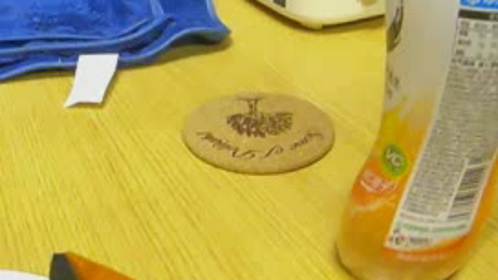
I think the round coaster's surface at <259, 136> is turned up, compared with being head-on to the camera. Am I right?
Yep.

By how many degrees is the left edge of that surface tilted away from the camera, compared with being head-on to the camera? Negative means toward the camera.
-7

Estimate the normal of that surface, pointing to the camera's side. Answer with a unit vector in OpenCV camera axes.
[0.05, -0.86, -0.51]

